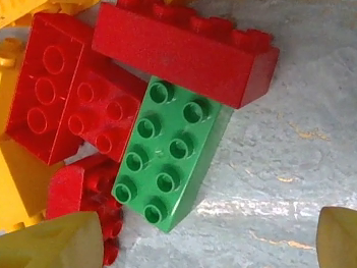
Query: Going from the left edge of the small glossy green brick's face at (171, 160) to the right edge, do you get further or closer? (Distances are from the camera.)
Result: Closer
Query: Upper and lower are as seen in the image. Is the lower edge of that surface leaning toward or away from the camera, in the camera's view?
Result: Away from the camera
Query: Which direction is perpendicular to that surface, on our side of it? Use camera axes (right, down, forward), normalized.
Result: x=-0.48, y=0.24, z=-0.84
